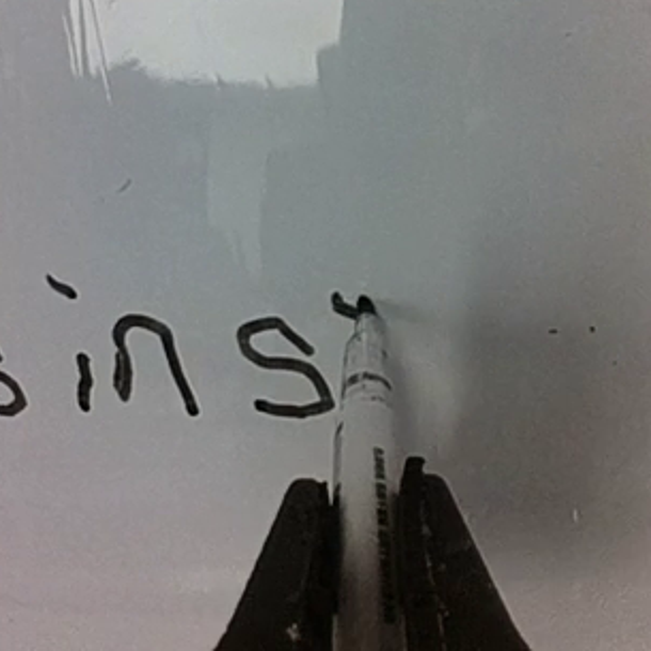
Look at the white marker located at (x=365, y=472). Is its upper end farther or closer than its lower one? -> Farther.
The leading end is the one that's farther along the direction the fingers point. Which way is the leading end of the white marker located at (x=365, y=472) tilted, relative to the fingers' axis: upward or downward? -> Down.
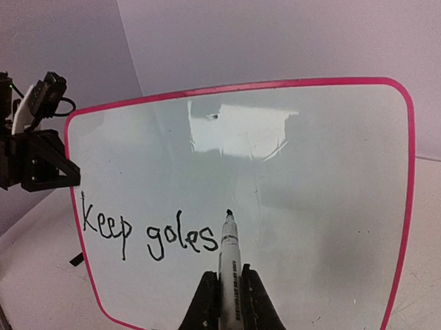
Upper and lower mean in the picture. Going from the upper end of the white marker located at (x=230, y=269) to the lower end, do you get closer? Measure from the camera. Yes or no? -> Yes.
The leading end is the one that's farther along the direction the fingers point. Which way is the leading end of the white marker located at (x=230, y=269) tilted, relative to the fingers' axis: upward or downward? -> Down.
